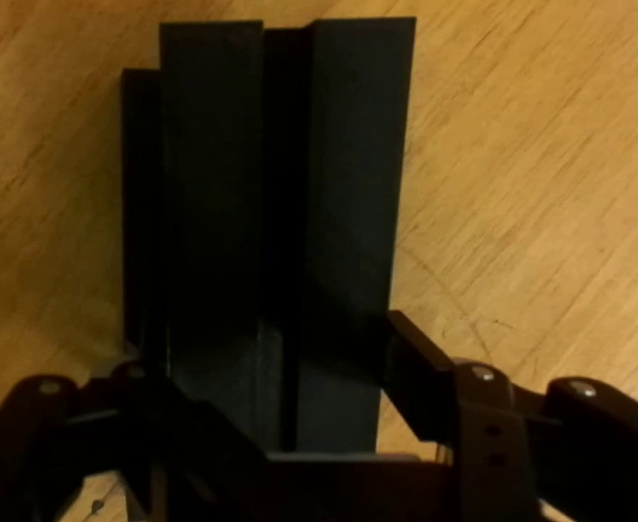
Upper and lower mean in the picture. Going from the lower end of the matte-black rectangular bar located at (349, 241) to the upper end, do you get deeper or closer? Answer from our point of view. Closer
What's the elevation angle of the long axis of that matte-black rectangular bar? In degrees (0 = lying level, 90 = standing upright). 4 degrees
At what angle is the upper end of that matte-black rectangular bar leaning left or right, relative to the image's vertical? Right by 5 degrees
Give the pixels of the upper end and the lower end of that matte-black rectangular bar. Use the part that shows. (367, 17) and (331, 455)
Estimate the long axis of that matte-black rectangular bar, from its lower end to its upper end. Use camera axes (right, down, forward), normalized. [0.06, -0.95, -0.30]
